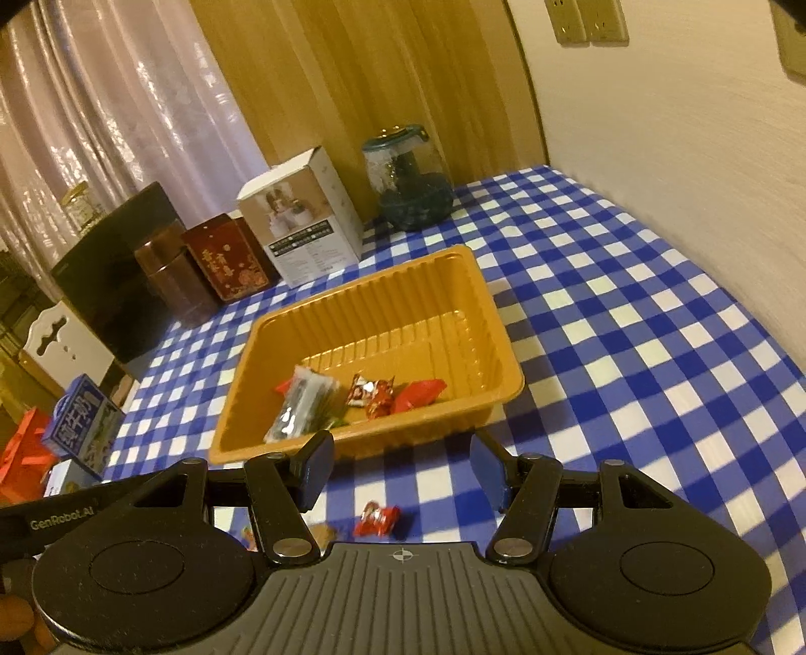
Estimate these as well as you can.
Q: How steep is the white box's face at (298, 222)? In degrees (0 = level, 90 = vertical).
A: 90°.
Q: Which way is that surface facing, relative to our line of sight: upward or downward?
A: Downward.
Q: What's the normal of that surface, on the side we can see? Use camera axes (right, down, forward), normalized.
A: x=0.03, y=0.64, z=-0.77
